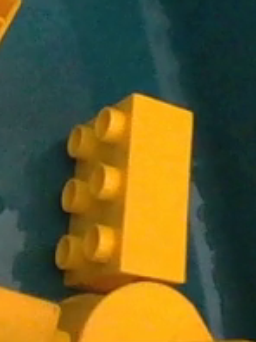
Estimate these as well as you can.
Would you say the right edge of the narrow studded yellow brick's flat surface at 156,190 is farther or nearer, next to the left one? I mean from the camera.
farther
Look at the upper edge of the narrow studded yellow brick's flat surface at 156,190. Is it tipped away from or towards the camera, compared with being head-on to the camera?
away from the camera
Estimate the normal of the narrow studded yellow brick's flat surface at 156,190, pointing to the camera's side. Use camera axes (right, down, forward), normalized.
[0.48, -0.26, -0.84]
